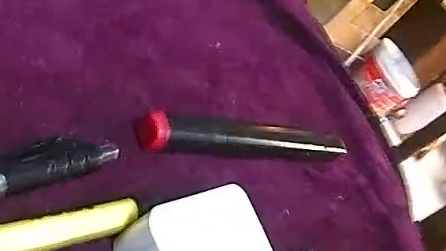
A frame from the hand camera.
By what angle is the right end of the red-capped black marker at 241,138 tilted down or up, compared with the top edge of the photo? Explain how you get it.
Ends: right 346,149; left 134,130
Result: 5 degrees down
